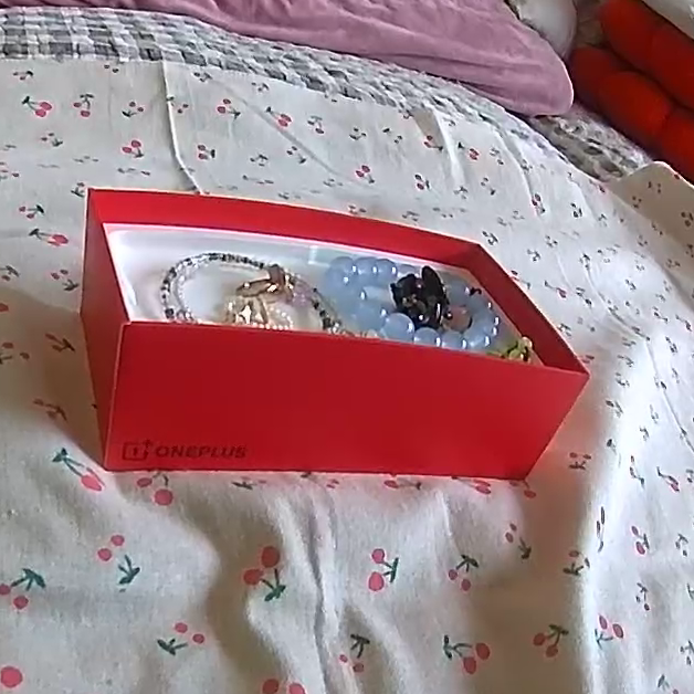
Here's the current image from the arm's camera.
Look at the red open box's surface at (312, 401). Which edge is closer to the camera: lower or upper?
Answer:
The upper edge.
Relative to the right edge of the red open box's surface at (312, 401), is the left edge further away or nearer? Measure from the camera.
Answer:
Nearer.
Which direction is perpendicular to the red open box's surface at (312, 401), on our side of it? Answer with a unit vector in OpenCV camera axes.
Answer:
x=0.34, y=0.59, z=-0.73
